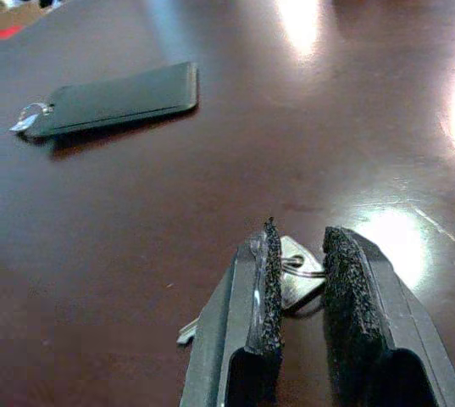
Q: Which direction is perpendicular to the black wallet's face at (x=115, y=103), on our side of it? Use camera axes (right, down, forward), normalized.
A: [-0.23, -0.64, -0.74]
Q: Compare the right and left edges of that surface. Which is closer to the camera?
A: the right edge
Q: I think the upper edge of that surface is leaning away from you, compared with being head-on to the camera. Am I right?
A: yes
